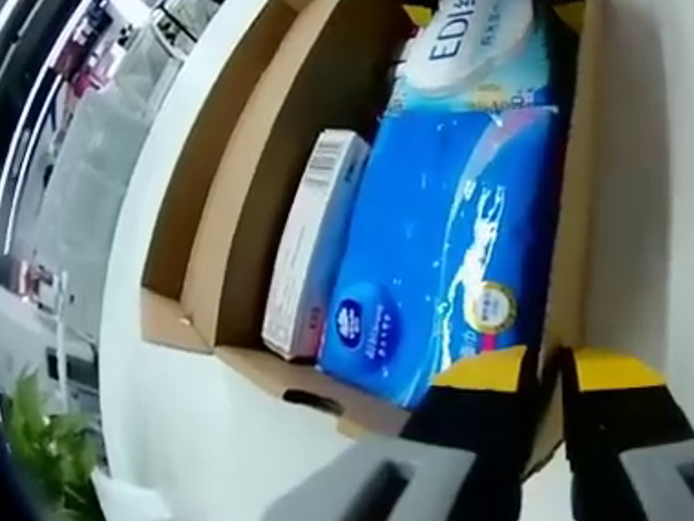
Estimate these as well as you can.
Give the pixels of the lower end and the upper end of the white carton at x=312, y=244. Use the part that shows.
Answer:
x=291, y=360 and x=345, y=130
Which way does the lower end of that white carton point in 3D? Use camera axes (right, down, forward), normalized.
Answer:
x=-0.24, y=0.97, z=-0.07
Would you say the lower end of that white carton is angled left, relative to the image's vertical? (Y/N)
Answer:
Y
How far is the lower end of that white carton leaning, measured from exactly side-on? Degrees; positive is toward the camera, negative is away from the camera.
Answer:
5
